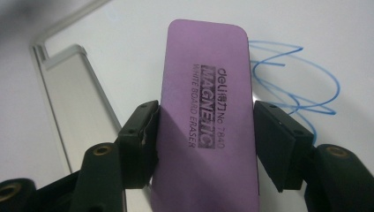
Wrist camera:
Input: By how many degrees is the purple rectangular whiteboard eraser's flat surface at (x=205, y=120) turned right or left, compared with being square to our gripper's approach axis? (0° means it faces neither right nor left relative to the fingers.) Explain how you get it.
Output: Normal (right, down, forward): (0.03, -0.30, -0.95)
Fingers: (-0.01, -0.31, 0.95)
Result: 1 degree right
